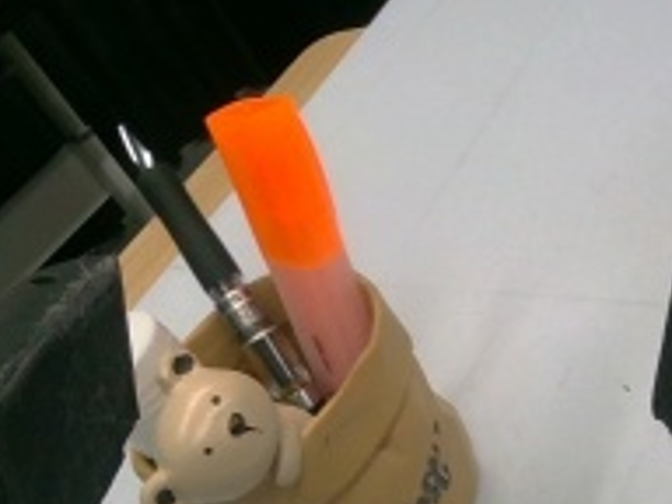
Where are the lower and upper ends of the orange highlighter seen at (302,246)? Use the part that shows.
(354,386) and (247,98)

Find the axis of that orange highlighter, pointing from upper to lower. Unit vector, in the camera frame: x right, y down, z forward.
(0.30, 0.88, 0.37)

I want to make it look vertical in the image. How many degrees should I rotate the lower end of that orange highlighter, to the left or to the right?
Turn it left by 20°.

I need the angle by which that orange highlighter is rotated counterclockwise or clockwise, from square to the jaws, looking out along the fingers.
CCW by 17°.

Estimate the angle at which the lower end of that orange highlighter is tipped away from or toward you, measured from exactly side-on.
Away by 21°.

